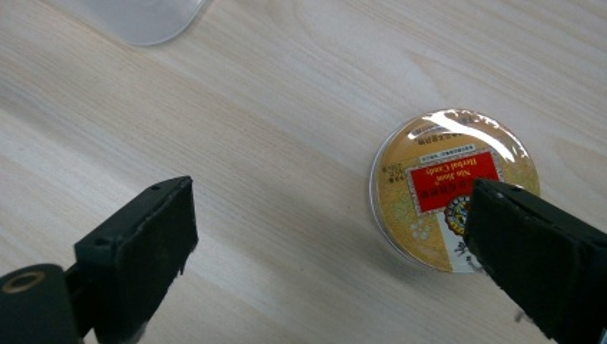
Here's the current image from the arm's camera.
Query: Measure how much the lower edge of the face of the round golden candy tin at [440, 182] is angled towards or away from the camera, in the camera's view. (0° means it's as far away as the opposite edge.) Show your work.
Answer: Normal (right, down, forward): x=0.01, y=-0.12, z=-0.99
Result: towards by 6°
